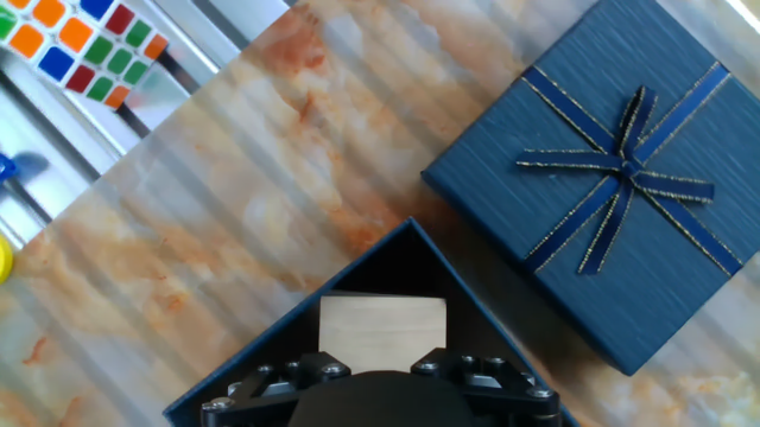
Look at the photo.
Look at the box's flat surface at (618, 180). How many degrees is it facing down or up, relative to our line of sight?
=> up by 5°
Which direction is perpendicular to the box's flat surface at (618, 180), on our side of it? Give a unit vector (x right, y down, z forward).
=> x=-0.04, y=-0.03, z=-1.00
